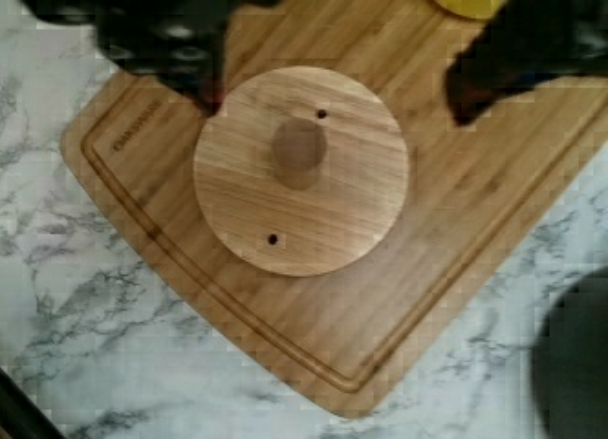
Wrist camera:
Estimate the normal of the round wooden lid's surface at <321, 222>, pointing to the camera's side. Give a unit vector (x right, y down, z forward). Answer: x=0.00, y=-0.10, z=-1.00
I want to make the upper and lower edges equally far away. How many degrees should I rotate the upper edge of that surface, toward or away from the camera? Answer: turn it 5 degrees toward the camera
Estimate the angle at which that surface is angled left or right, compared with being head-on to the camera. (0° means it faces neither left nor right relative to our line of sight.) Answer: 2 degrees right
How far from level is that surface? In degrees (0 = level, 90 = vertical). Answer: 2 degrees
